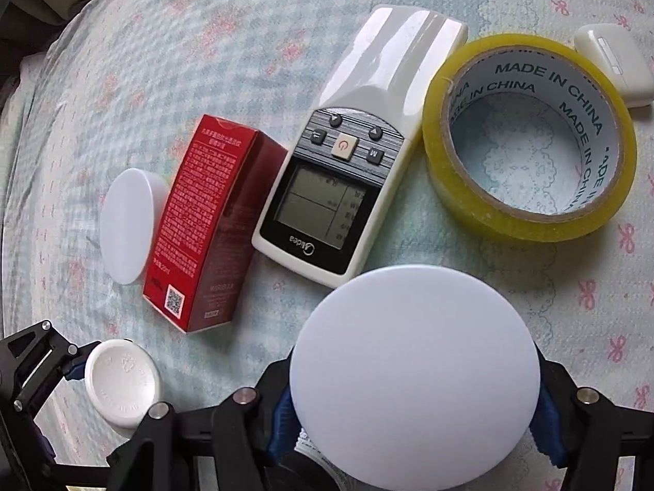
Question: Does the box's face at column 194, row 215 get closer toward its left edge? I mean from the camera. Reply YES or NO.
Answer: NO

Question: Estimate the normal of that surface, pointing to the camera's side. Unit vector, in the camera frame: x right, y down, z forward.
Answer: x=-0.32, y=-0.04, z=-0.95

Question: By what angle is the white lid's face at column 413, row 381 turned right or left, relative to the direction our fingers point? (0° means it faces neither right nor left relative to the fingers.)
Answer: 2 degrees left

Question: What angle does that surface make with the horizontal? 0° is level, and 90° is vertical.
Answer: 6 degrees

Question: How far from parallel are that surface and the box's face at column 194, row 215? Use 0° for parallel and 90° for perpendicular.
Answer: 5 degrees

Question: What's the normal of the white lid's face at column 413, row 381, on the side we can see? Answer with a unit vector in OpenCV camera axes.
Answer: x=-0.30, y=-0.13, z=-0.94

